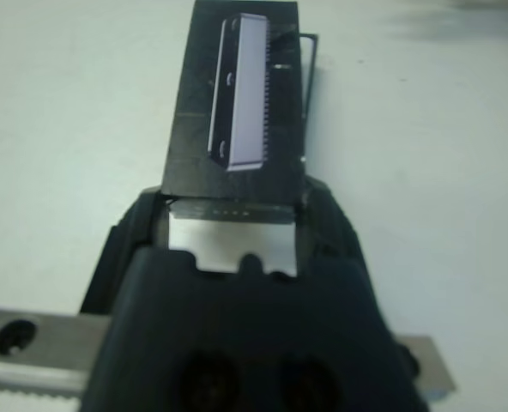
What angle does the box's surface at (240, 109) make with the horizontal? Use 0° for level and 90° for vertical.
7 degrees
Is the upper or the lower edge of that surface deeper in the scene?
the upper edge
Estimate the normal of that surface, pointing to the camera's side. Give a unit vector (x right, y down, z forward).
[0.05, -0.32, -0.95]
